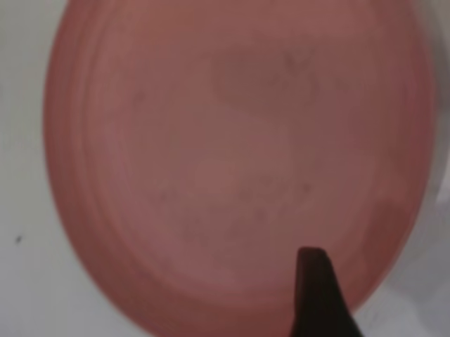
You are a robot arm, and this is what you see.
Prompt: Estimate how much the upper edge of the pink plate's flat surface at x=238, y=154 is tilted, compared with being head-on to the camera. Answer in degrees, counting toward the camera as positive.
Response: 3

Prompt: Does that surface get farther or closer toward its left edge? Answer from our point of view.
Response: farther

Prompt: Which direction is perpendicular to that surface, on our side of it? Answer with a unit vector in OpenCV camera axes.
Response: (-0.52, 0.07, -0.85)

